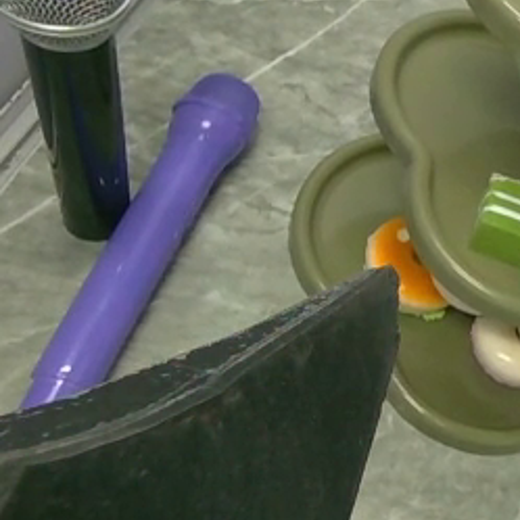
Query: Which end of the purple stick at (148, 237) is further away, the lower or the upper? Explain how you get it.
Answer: Ends: lower (48, 415); upper (237, 78)
Axis, upper to lower (right, down, forward): (-0.36, 0.87, -0.35)
Result: upper
